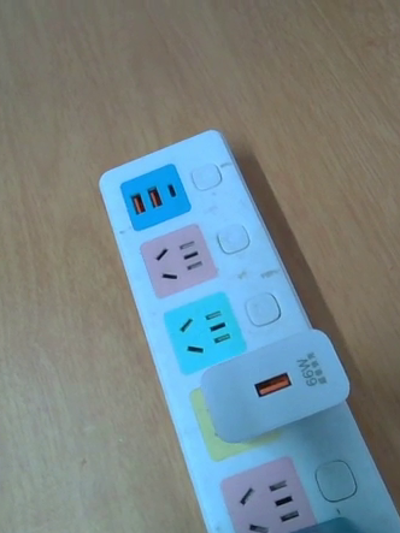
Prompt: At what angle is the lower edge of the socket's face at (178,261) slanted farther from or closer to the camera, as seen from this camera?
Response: 23° closer to the camera.

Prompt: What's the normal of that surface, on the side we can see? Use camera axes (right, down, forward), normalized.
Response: x=-0.17, y=-0.38, z=-0.91

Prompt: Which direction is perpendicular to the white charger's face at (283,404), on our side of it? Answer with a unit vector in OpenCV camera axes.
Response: x=-0.19, y=-0.35, z=-0.92

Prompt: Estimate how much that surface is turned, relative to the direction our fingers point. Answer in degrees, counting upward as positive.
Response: 45

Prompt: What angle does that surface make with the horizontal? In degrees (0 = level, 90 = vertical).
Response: 2°.

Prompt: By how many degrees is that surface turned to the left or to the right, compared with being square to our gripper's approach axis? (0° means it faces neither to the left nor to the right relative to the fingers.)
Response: 14° to the left.

